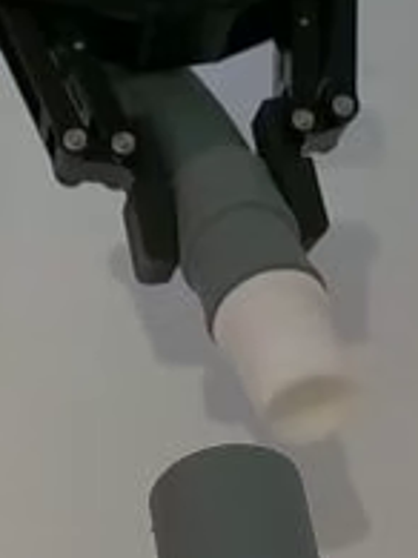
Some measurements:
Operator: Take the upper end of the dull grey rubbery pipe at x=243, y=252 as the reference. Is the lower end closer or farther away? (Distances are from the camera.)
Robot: closer
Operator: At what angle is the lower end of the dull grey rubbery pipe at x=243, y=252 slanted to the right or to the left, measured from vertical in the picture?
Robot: right by 22°
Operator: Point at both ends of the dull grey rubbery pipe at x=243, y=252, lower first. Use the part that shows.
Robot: x=320, y=438 and x=161, y=53
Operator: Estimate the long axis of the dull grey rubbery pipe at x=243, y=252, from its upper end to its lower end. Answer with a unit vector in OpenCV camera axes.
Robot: [0.28, 0.71, -0.65]
